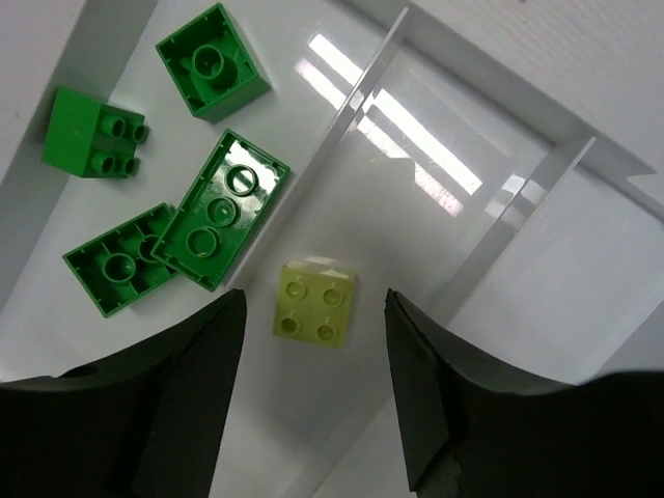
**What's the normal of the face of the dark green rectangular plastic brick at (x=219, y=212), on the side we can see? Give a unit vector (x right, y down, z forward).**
x=0.00, y=0.07, z=-1.00

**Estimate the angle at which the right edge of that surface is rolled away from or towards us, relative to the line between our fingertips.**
0°.

